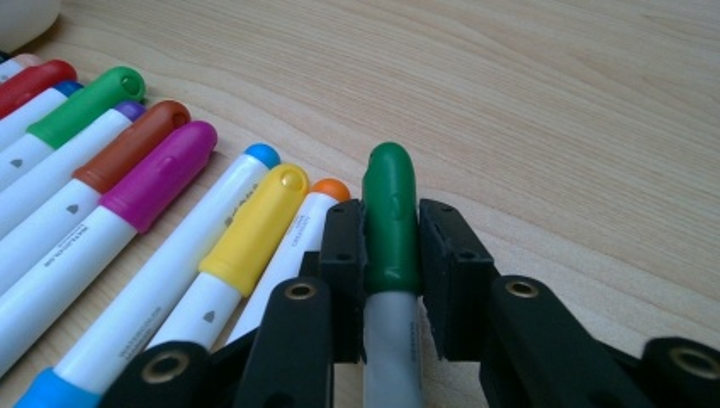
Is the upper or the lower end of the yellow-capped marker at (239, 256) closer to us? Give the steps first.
Ends: upper (297, 166); lower (173, 360)
Axis, lower to upper (right, down, forward): x=0.41, y=-0.80, z=0.43
Result: Lower.
